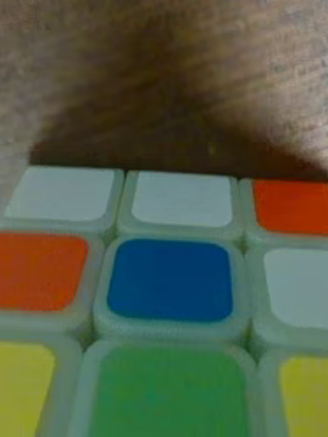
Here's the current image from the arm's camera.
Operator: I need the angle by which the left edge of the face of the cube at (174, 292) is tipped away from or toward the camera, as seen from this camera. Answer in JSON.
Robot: {"direction": "toward", "degrees": 3}
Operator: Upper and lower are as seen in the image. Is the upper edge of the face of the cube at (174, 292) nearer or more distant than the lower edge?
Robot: more distant
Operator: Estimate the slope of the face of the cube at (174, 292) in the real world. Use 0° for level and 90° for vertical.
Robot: 88 deg
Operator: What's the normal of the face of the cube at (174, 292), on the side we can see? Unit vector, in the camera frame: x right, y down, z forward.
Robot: (0.03, -0.80, -0.61)
